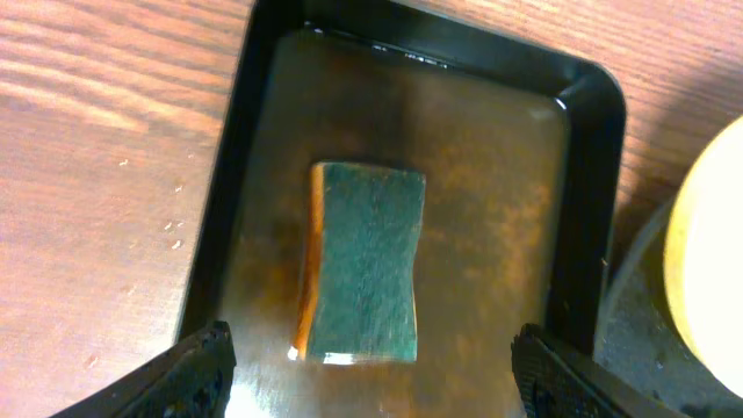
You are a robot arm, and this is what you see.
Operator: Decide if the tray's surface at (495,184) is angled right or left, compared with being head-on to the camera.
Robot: Right.
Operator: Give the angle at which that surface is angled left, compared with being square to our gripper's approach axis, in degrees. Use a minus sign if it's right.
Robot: -12
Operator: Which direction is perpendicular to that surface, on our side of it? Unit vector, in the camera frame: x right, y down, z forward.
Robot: x=0.18, y=-0.06, z=-0.98
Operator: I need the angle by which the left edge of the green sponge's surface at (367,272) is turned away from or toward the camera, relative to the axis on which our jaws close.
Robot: 9° toward the camera.
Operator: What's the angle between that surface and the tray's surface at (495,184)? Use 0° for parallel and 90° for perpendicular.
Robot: 2°.
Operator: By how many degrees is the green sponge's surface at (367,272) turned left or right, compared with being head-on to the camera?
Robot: 8° right.
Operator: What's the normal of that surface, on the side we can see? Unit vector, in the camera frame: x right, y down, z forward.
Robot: x=0.15, y=-0.07, z=-0.99
